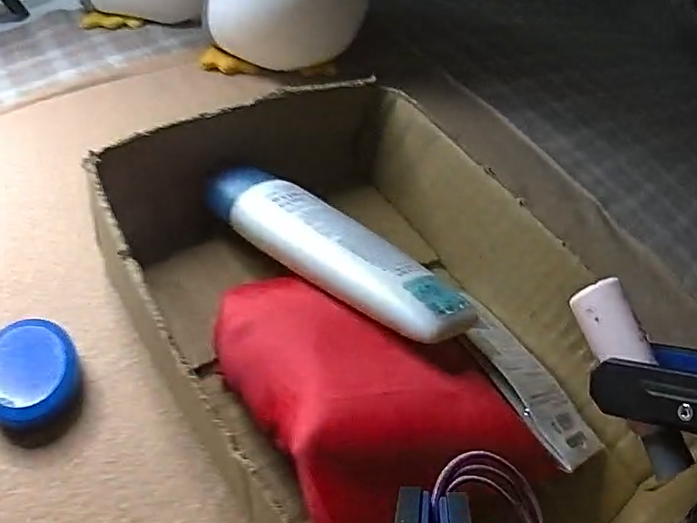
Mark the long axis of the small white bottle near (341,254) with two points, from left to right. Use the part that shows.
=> (214,176) and (468,335)
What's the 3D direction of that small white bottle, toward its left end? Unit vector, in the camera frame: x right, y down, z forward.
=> (-0.74, -0.47, 0.49)
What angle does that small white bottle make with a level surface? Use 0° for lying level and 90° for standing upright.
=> 12°.
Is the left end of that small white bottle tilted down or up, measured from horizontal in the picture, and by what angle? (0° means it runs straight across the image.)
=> 32° up.
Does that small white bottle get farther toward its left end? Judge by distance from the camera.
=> Yes.
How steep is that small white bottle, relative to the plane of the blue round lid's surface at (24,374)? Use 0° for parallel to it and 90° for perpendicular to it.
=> 13°.
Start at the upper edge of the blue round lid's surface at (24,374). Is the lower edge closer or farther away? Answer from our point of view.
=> Closer.
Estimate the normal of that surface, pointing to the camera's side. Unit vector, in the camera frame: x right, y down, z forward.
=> (0.21, -0.63, -0.75)
